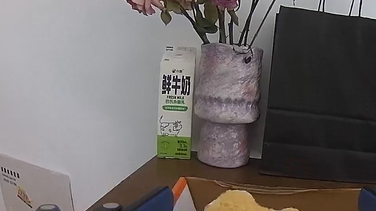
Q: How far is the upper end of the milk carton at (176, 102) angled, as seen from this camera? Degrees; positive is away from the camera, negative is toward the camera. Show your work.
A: Ends: upper (180, 46); lower (174, 158)
Axis, lower to upper (right, down, forward): [0.06, -0.99, -0.12]
Result: -6
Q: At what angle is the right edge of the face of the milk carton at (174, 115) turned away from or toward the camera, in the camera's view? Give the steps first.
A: Normal (right, down, forward): [-0.07, 0.12, -0.99]
Result: 7° toward.
